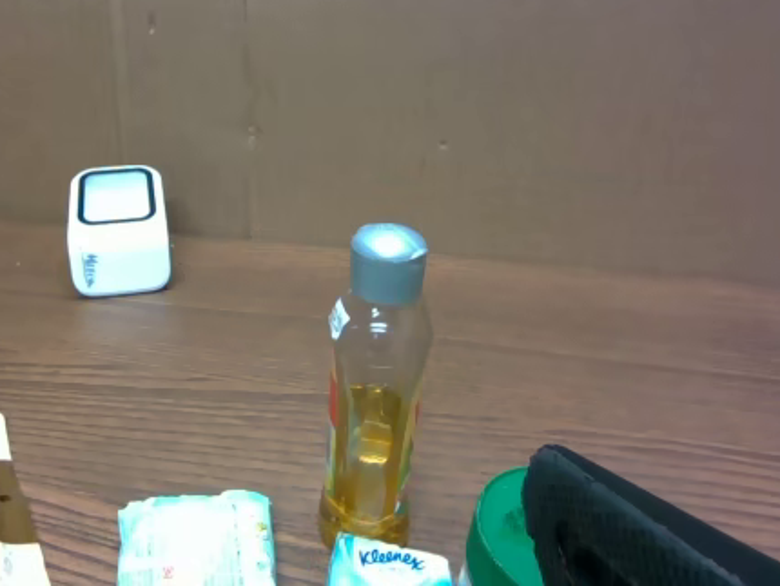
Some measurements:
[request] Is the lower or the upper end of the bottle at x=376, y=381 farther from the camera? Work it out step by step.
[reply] Ends: lower x=360, y=553; upper x=390, y=224
Axis, upper to lower (right, down, forward): x=-0.09, y=0.93, z=0.34
Result: lower
